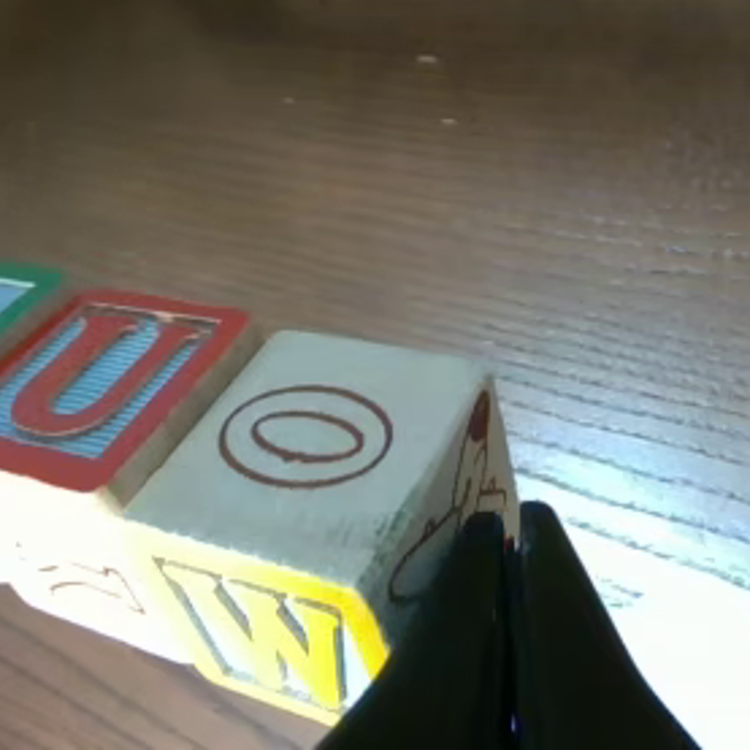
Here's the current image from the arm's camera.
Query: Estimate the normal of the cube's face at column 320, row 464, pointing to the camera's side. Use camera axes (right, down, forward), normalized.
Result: x=-0.17, y=-0.75, z=-0.64
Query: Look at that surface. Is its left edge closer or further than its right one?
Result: Further
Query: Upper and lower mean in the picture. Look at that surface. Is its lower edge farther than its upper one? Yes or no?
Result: No
